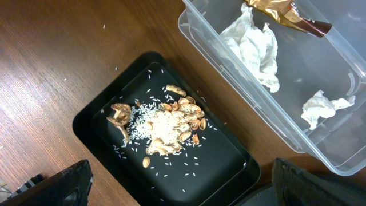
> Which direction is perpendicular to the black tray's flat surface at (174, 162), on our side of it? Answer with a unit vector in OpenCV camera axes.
[-0.01, 0.04, -1.00]
